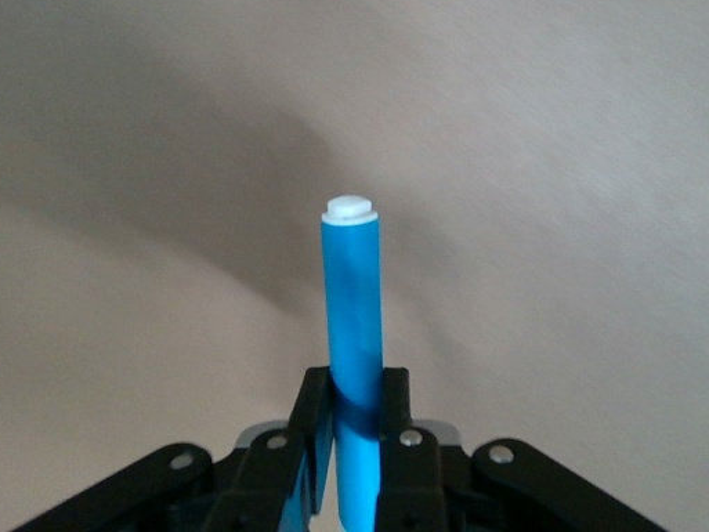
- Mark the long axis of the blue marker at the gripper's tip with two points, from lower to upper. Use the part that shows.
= (362, 531) and (348, 196)
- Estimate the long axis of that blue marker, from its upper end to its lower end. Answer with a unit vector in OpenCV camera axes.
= x=0.04, y=0.96, z=0.29
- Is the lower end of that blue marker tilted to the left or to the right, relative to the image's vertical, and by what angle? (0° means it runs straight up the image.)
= Right by 2 deg.
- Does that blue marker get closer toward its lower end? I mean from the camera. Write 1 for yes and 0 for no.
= 0
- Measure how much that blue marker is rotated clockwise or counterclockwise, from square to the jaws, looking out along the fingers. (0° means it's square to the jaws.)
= CCW by 1 deg.
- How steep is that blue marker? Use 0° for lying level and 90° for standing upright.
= 9 deg.
